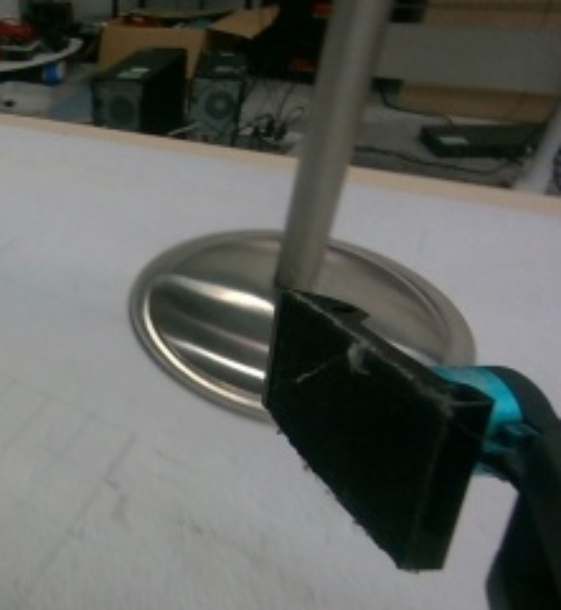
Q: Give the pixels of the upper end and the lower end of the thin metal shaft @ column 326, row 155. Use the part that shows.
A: column 363, row 1 and column 294, row 288
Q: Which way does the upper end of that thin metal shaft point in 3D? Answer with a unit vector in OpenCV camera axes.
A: x=0.18, y=-0.82, z=-0.54
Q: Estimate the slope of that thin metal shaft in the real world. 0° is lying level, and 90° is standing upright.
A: 88°
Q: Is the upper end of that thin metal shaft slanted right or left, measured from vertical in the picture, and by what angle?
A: right by 14°
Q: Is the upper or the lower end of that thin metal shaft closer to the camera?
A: upper
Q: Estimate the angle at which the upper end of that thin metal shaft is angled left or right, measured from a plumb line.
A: 0°
